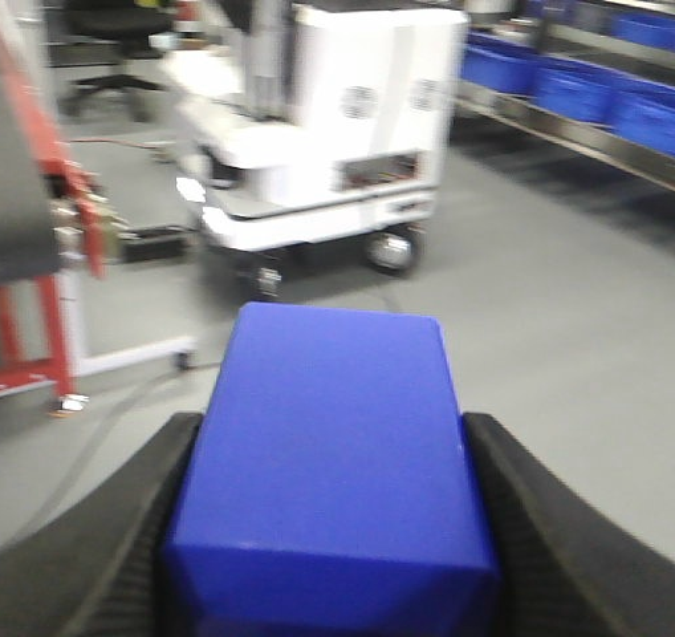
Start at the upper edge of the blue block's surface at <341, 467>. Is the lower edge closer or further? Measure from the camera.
closer
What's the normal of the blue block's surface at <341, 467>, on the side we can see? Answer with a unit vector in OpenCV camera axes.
x=0.07, y=-0.89, z=-0.44
